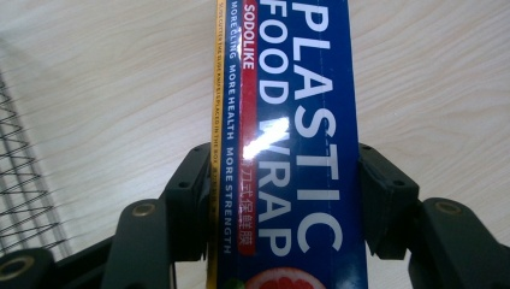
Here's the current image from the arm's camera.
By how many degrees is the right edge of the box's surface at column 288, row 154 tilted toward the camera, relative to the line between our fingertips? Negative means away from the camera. -5
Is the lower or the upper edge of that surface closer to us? Lower
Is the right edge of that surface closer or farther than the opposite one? Farther
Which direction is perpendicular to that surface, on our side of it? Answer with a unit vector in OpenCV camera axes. (0.09, -0.25, -0.96)
